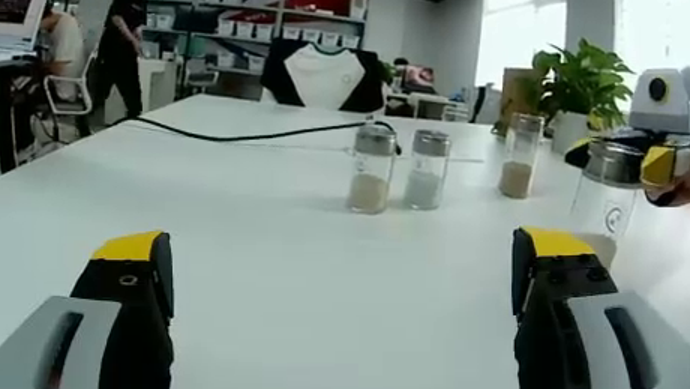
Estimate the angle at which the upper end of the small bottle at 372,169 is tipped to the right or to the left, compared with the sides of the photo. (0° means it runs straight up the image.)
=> 9° to the right.
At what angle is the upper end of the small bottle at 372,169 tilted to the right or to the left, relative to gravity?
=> 0°.
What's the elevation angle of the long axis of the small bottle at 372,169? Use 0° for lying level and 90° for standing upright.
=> 87°.
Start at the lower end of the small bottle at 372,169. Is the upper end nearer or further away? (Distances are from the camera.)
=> Nearer.
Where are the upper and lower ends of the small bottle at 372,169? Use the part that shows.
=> 379,125 and 365,213
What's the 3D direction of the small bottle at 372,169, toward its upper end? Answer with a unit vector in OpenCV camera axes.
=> (0.13, -0.93, -0.34)
